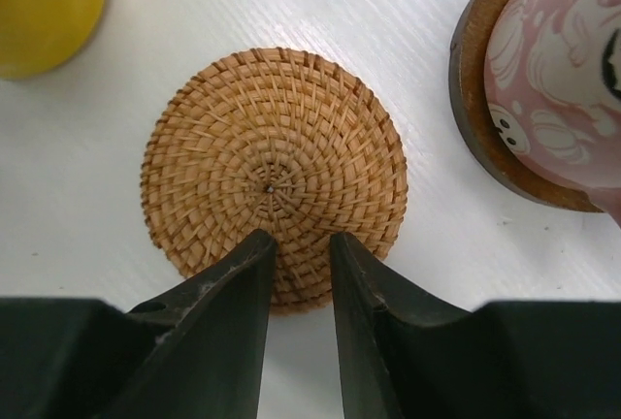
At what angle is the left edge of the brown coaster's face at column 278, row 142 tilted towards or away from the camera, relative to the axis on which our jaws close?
away by 1°
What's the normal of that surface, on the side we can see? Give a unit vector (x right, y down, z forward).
[-0.02, 0.11, -0.99]
